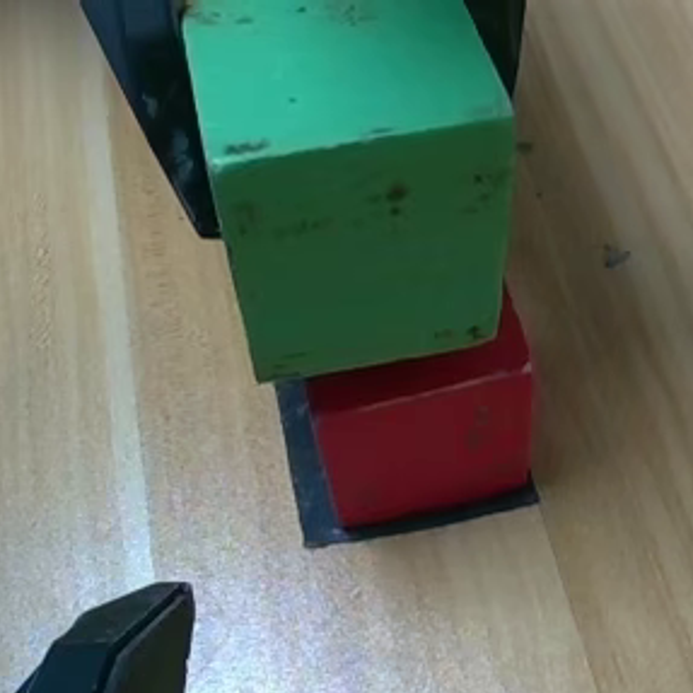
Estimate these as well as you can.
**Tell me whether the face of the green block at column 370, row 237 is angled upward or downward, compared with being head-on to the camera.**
down

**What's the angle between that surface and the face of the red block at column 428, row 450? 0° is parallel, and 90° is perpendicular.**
6°

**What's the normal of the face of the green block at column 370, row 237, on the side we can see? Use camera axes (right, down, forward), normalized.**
(0.12, 0.63, -0.77)

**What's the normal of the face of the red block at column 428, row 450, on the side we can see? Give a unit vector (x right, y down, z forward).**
(0.18, 0.69, -0.70)

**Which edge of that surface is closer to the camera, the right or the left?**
left

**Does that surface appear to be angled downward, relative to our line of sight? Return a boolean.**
true

